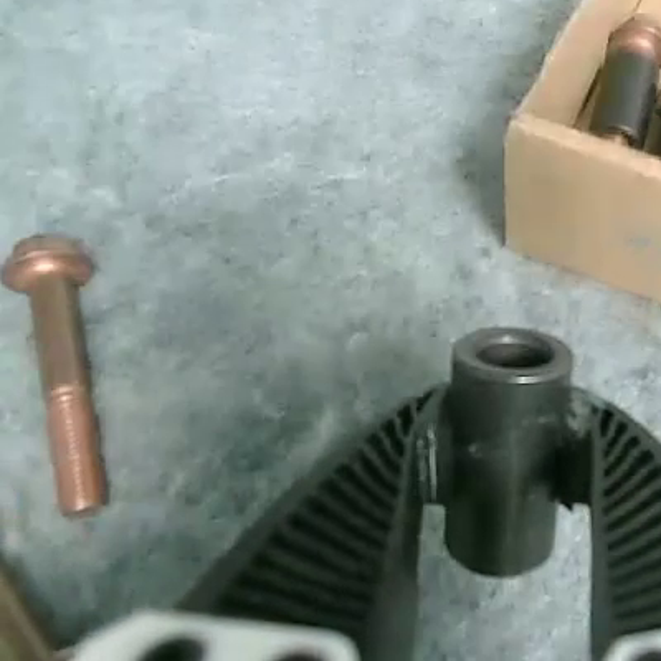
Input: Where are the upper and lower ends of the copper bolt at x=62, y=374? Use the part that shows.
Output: x=40, y=235 and x=86, y=514
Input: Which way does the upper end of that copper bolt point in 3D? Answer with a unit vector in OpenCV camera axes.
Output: x=-0.29, y=-0.83, z=0.47
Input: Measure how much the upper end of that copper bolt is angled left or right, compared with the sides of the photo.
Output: 9° left
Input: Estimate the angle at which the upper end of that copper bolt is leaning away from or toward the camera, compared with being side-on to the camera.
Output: 31° away from the camera
